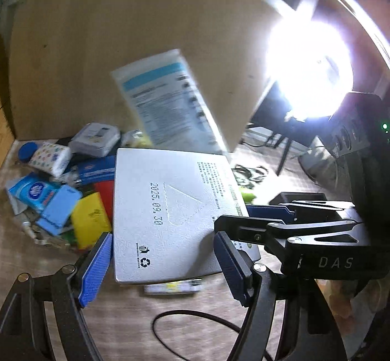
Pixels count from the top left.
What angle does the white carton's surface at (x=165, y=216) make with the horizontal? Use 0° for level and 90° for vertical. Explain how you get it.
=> Normal (right, down, forward): x=0.35, y=-0.56, z=-0.75
Up: x=0.39, y=-0.57, z=-0.72
Result: 3°
